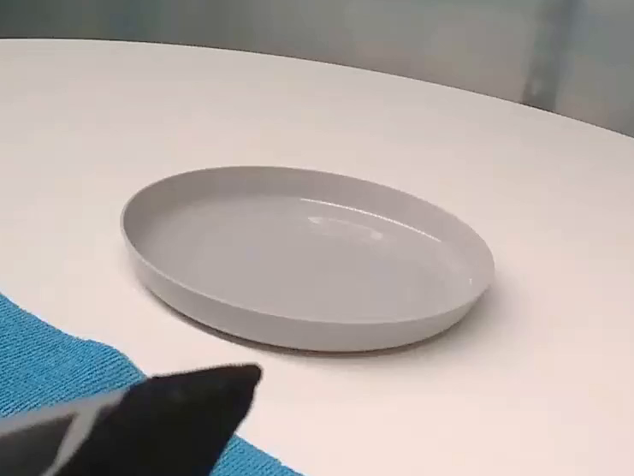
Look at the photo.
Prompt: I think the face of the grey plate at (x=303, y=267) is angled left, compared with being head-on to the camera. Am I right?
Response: no

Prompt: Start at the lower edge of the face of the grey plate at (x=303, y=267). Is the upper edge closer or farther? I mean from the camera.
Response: farther

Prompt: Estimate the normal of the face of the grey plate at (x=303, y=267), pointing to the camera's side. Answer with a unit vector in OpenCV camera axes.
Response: x=0.13, y=-0.90, z=-0.42

